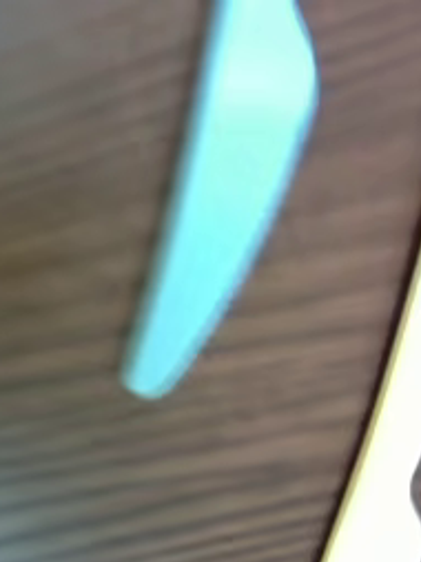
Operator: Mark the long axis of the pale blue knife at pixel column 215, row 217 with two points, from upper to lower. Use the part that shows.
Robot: column 291, row 1 and column 152, row 399
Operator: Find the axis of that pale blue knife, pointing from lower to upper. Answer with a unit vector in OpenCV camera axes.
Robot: [0.27, -0.96, -0.10]
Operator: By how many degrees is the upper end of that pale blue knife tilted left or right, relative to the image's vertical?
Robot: Right by 19 degrees
